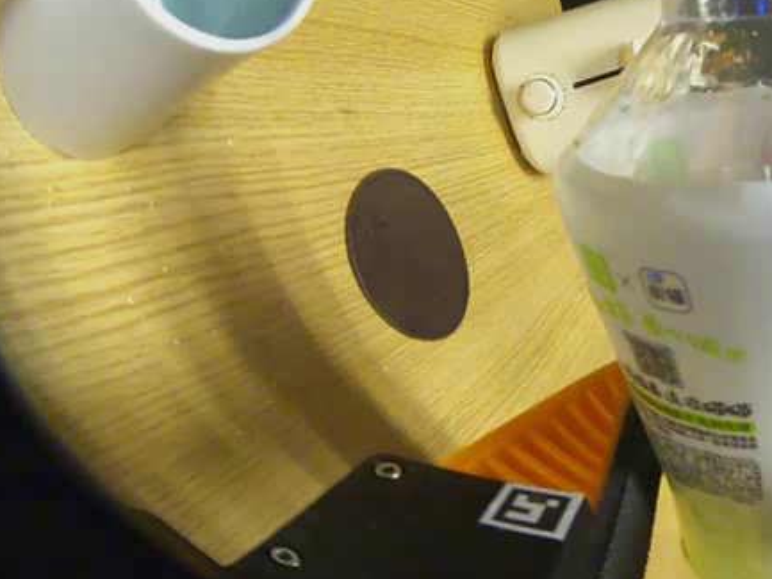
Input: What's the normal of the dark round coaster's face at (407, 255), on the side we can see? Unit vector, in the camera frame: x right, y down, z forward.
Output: [0.71, -0.17, -0.68]
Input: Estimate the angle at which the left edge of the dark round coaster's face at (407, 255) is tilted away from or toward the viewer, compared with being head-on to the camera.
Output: toward the viewer by 49 degrees
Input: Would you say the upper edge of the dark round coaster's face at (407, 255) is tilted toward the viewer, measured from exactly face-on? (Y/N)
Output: N
